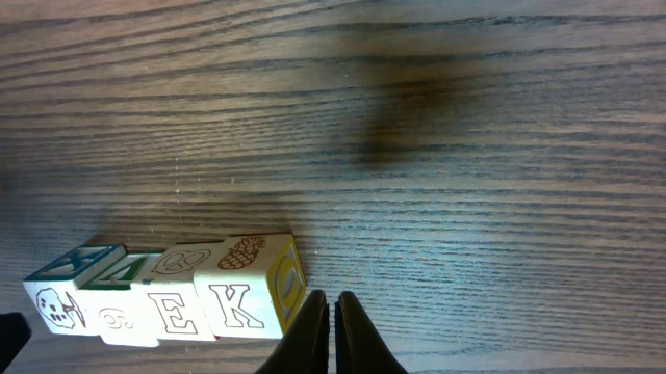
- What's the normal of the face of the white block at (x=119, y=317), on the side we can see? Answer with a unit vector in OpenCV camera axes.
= (-0.20, 0.37, -0.91)
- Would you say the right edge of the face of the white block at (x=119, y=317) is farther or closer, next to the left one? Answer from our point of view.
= closer
